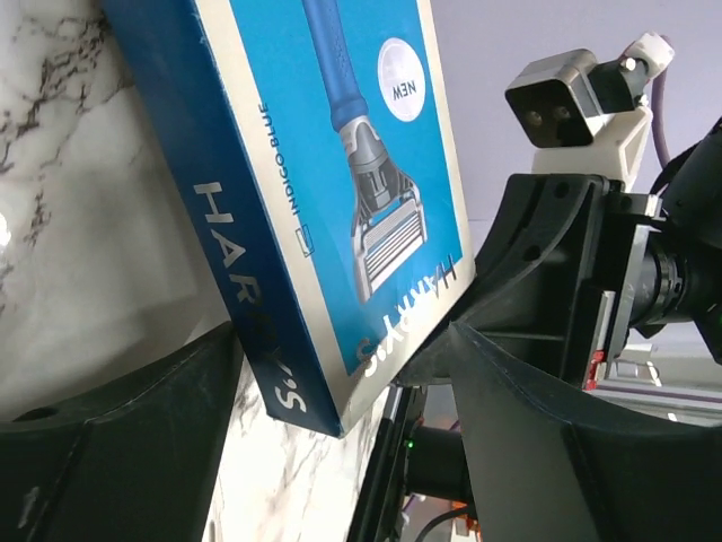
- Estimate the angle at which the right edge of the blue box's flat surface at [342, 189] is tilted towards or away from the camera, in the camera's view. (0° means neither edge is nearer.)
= Away by 50°.
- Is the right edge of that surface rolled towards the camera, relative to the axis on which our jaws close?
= No.
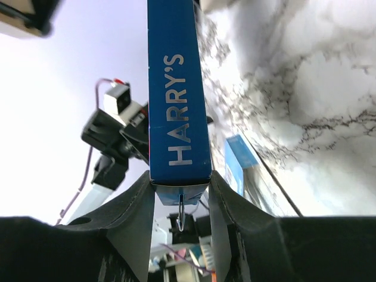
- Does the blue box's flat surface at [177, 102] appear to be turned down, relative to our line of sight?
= No.
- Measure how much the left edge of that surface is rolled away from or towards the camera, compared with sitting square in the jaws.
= Towards by 3°.
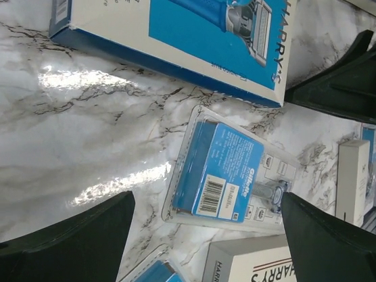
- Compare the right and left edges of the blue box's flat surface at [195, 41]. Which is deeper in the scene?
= Right.
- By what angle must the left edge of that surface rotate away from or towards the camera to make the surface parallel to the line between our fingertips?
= Turn it away from the camera by 46°.
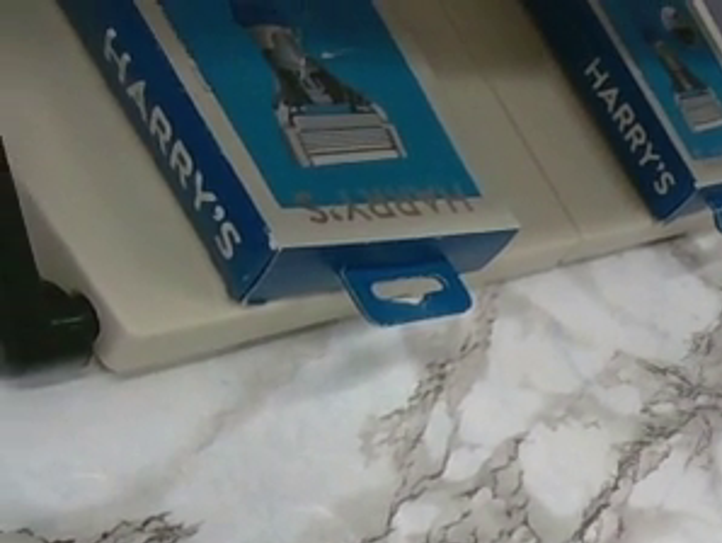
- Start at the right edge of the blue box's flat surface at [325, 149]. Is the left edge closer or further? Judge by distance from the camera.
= Closer.
